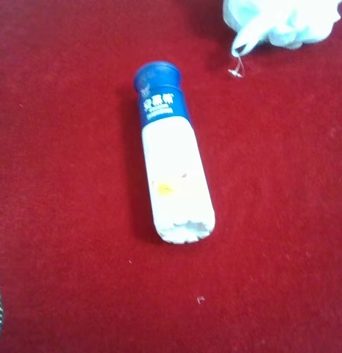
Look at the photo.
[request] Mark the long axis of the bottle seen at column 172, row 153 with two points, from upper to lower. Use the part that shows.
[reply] column 157, row 61 and column 186, row 243
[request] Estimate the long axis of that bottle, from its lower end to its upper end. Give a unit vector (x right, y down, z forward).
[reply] [-0.13, -0.85, 0.51]
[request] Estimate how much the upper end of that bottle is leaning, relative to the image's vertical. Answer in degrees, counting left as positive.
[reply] 9
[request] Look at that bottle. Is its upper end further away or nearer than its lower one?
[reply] further away
